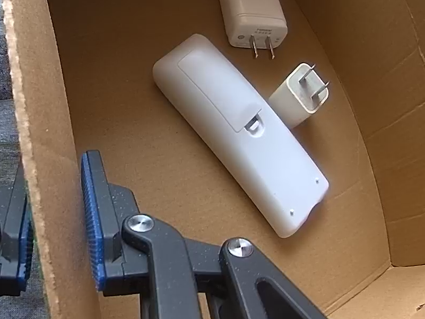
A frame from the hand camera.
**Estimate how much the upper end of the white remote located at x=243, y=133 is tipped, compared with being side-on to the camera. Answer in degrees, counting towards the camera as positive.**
5

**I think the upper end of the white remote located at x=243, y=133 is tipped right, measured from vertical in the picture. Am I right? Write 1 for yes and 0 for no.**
0

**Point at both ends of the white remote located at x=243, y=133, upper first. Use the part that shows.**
x=168, y=50 and x=309, y=219

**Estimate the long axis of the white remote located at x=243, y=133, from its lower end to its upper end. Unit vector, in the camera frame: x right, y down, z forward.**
x=-0.65, y=-0.76, z=-0.08

